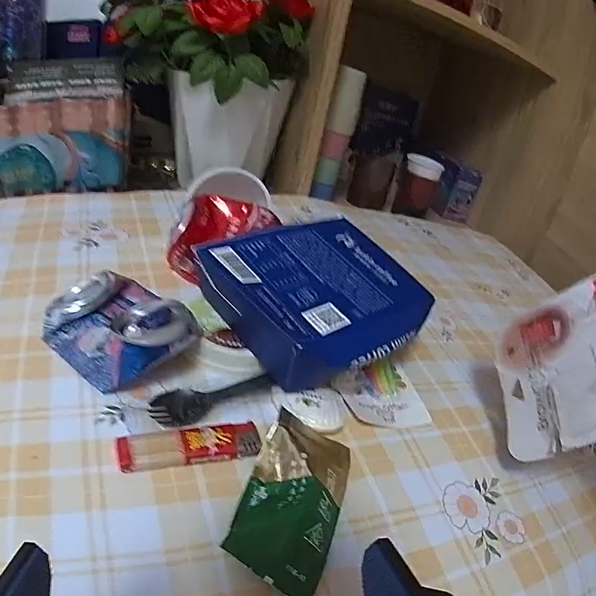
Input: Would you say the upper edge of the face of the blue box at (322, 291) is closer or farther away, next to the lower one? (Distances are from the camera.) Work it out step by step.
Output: Normal (right, down, forward): [0.27, -0.71, -0.65]
Result: Farther away
